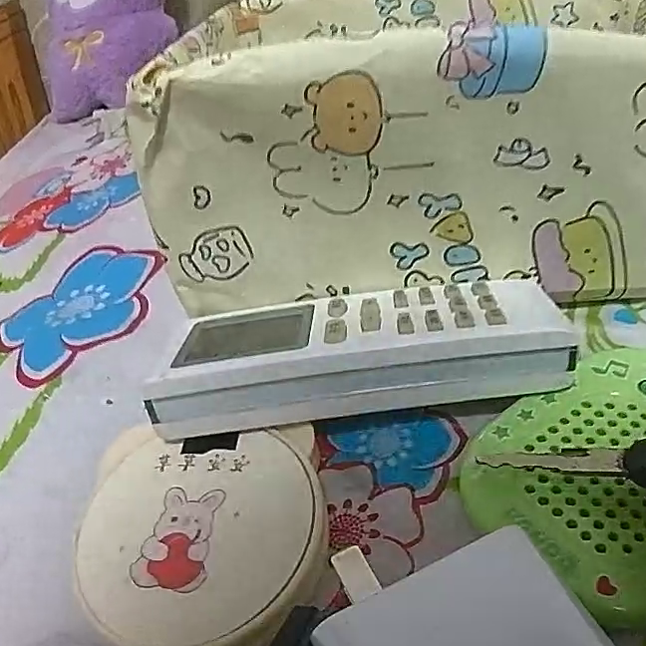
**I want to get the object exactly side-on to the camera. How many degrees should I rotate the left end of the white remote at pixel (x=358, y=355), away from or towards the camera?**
Turn it towards the camera by 2°

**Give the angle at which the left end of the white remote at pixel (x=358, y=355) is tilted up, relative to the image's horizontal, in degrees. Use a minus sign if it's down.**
-7

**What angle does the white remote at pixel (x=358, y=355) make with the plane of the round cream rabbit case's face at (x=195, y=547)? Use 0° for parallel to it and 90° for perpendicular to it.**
1°

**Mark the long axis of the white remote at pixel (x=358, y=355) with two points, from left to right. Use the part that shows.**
(x=143, y=388) and (x=576, y=332)

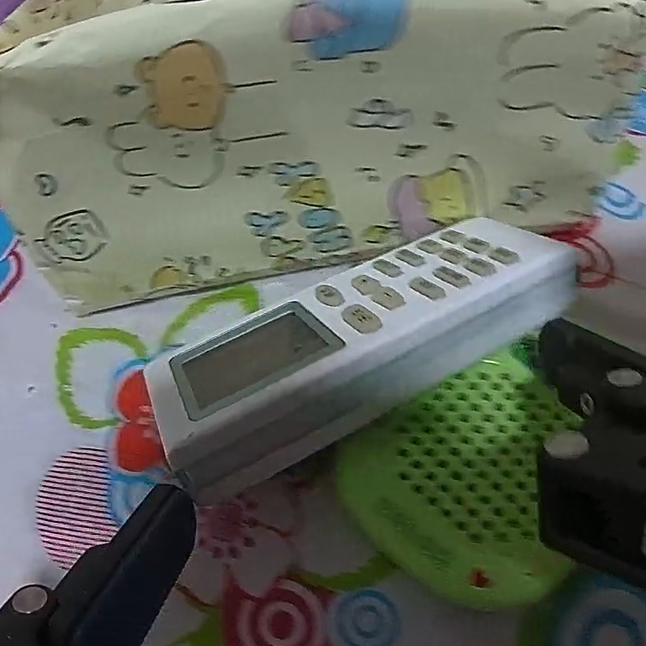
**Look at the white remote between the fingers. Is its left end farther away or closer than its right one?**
Closer

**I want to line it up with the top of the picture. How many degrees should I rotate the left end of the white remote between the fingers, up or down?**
Turn it up by 28°

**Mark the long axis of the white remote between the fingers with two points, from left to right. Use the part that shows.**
(x=163, y=451) and (x=566, y=236)

